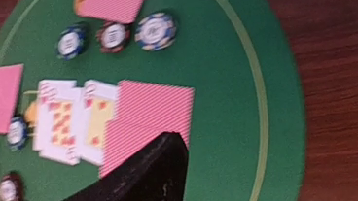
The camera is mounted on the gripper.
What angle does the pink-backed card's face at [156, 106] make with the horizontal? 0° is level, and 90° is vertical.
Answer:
1°.
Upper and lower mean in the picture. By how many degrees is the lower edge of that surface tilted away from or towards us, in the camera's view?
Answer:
10° towards.
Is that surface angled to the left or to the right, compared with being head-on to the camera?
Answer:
Left.
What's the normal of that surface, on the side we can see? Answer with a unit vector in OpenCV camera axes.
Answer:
x=-0.43, y=-0.16, z=-0.89
